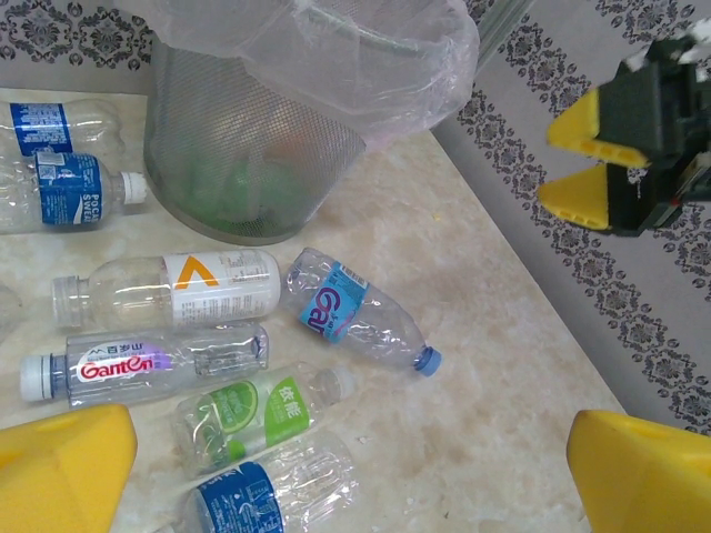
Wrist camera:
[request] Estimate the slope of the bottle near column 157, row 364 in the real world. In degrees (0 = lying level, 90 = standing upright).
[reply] 2 degrees
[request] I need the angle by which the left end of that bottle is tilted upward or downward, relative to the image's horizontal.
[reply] Downward by 8 degrees
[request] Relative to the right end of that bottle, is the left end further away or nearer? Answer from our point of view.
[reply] Nearer
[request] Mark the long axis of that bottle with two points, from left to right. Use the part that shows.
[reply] column 21, row 382 and column 269, row 349
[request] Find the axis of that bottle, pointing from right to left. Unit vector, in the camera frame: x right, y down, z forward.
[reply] x=-0.81, y=0.02, z=-0.59
